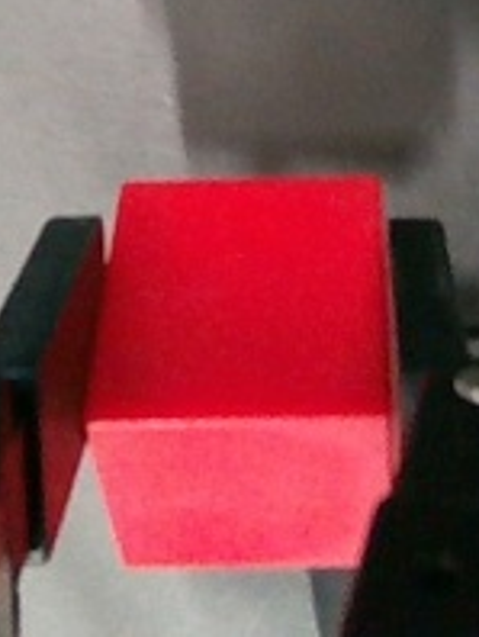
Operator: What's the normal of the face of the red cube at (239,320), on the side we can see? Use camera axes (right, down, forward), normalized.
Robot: (-0.09, -0.58, -0.81)
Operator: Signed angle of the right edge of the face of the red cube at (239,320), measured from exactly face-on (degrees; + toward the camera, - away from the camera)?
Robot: 6
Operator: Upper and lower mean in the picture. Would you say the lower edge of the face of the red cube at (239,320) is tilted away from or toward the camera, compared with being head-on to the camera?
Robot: toward the camera
